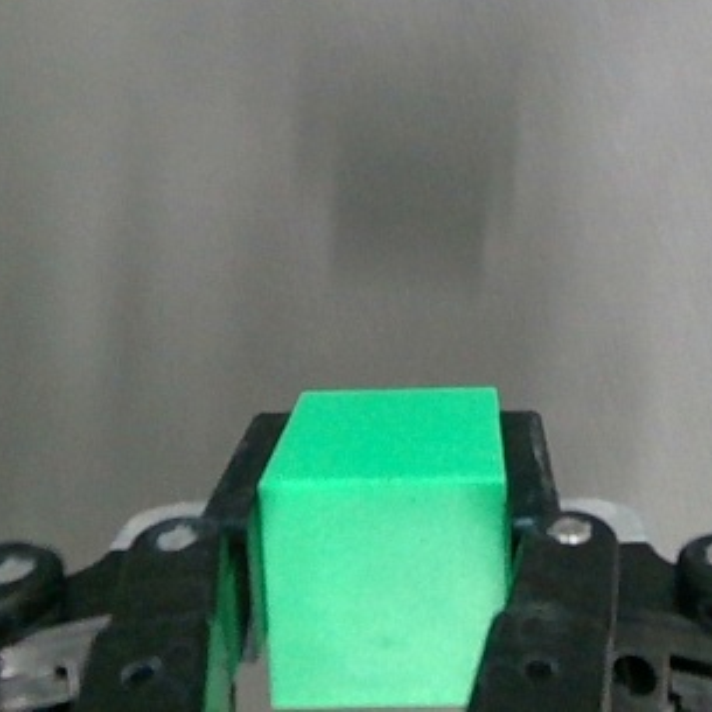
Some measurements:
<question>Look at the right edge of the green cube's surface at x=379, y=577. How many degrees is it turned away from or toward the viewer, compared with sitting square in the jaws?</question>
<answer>1° away.</answer>
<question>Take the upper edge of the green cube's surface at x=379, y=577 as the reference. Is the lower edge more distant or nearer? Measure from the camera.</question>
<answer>More distant.</answer>
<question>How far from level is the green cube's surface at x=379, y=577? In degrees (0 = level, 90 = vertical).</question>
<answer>9°.</answer>
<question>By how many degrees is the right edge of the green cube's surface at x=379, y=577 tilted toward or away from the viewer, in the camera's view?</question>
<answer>4° toward.</answer>
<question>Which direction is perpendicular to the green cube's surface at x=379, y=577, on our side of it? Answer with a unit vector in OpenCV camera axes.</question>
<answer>x=-0.10, y=0.21, z=-0.97</answer>
